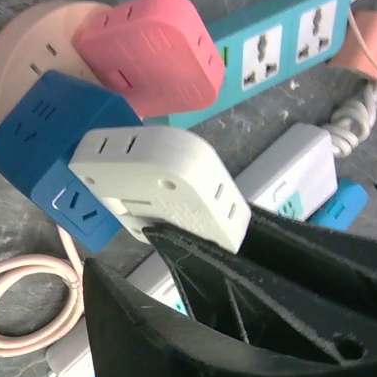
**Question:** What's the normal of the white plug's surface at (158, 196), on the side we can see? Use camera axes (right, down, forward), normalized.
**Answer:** x=-0.34, y=0.81, z=-0.49

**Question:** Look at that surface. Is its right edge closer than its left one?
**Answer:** yes

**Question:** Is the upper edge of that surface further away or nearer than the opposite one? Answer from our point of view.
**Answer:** nearer

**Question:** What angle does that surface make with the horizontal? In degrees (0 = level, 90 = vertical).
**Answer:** 68 degrees

